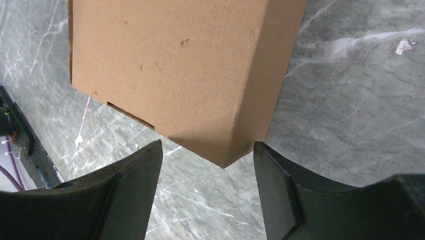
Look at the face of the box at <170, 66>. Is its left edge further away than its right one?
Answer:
yep
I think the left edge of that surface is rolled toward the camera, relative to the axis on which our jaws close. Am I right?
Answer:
nope
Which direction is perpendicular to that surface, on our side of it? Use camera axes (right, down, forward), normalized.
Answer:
x=-0.56, y=0.15, z=-0.82
